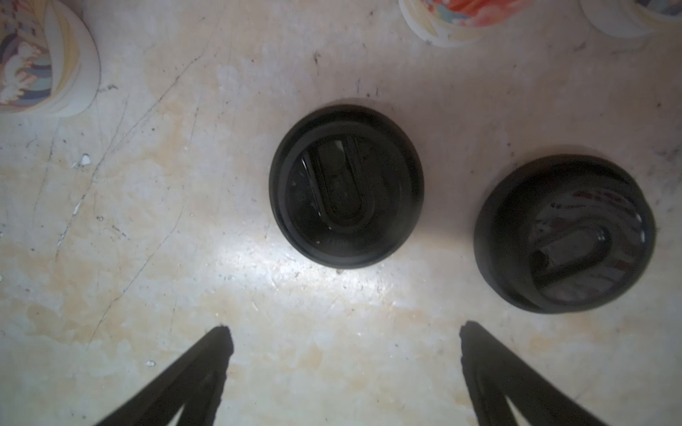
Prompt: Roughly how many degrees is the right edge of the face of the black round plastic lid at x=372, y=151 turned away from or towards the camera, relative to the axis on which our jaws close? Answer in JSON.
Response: {"direction": "towards", "degrees": 2}

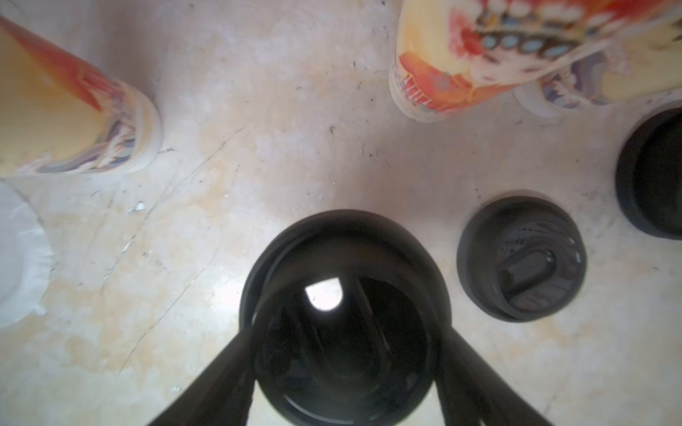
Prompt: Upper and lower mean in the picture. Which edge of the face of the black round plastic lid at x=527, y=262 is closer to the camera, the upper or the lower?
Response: Upper

